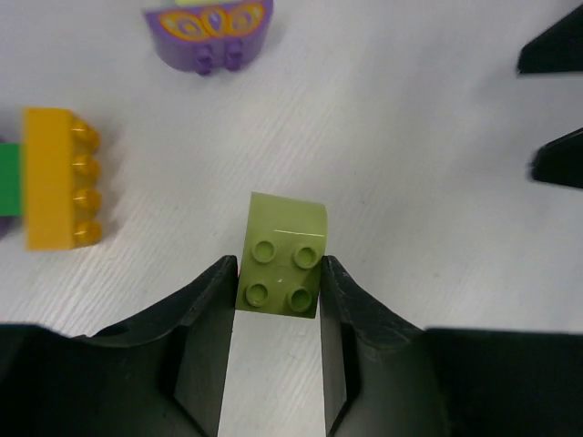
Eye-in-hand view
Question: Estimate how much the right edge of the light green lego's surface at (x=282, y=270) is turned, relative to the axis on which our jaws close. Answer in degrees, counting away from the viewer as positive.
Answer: 8

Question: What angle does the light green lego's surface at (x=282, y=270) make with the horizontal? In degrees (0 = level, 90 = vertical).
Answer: 5 degrees

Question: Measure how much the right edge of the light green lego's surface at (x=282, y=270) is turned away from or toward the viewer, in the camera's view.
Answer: 7 degrees away

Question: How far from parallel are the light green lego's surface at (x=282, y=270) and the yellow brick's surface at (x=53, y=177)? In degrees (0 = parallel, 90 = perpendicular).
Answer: 6 degrees

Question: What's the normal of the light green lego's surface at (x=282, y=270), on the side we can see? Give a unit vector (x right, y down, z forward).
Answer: [0.14, 0.00, -0.99]

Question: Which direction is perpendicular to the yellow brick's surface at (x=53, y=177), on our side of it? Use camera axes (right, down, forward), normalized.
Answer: [0.25, 0.01, -0.97]

